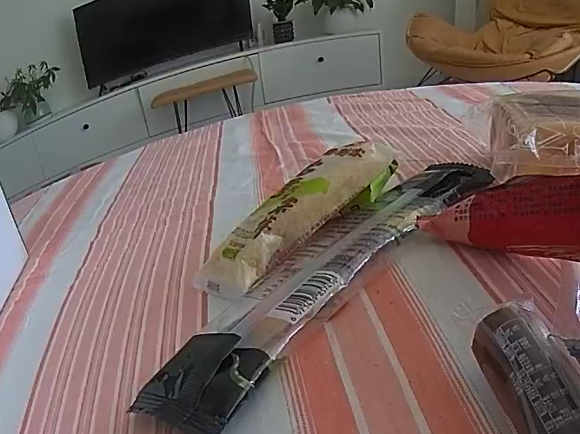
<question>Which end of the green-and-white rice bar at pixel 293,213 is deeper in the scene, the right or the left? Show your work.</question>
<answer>Ends: right 386,145; left 206,289
Axis, left to right (right, down, forward): x=0.74, y=-0.61, z=0.30
Result: Right</answer>
